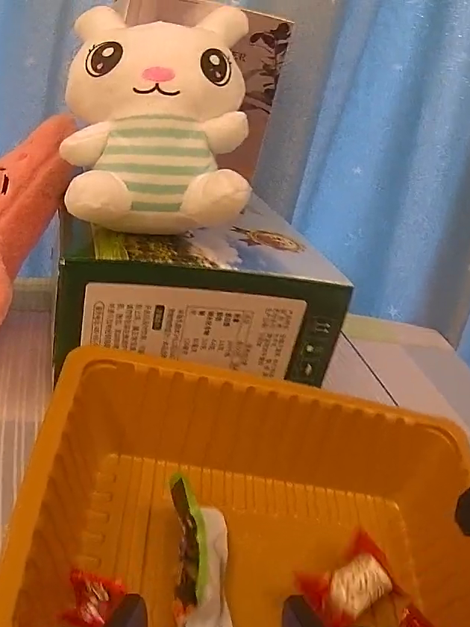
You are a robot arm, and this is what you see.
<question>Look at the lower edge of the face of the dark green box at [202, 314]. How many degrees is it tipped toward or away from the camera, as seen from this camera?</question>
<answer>away by 25 degrees</answer>
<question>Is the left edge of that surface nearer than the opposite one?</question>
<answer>yes</answer>
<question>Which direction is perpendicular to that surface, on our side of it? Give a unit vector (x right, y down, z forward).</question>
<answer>x=0.28, y=0.41, z=-0.87</answer>
